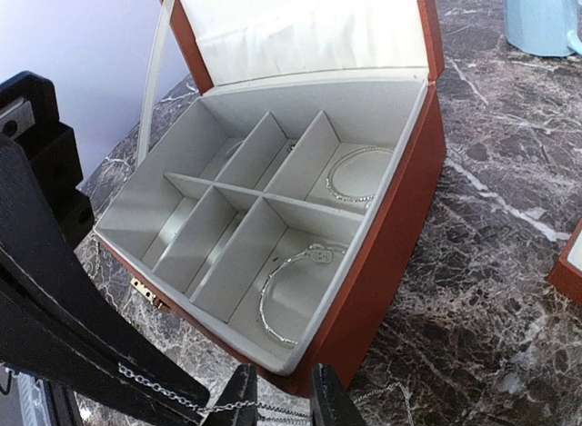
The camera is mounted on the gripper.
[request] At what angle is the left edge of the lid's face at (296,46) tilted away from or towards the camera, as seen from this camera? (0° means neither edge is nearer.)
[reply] away from the camera by 36 degrees
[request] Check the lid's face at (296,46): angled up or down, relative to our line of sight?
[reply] down
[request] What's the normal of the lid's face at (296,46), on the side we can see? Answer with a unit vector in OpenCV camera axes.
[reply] (-0.59, 0.59, -0.55)
